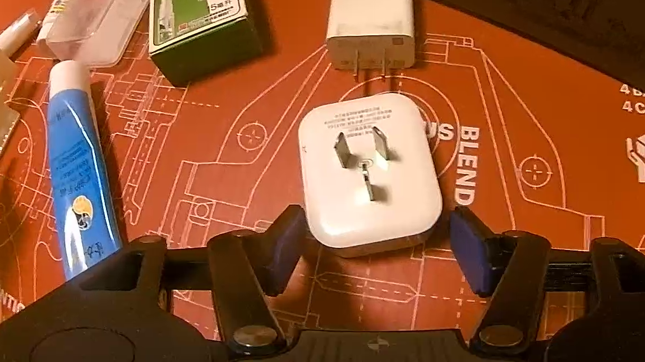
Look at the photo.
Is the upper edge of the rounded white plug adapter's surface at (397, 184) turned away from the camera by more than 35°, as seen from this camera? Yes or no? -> No.
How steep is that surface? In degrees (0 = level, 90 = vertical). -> 3°.
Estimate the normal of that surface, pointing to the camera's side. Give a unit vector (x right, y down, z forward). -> [-0.14, -0.34, -0.93]
